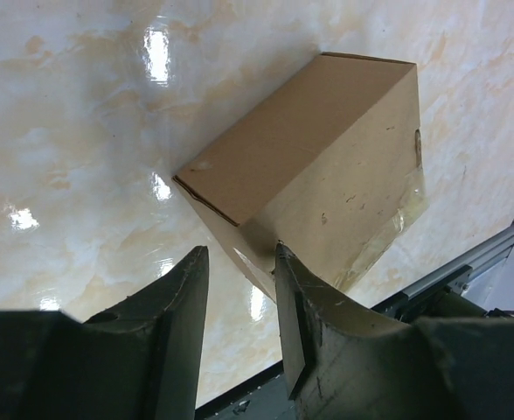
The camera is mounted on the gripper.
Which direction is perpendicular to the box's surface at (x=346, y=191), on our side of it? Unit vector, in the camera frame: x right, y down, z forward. [0.59, 0.41, -0.69]
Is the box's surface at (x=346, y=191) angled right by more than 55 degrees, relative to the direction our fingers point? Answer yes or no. No.
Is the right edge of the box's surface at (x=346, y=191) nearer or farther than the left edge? Farther.
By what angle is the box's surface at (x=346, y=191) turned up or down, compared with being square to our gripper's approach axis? 20 degrees up.
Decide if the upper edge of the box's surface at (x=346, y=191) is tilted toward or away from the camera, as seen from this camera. Toward the camera.
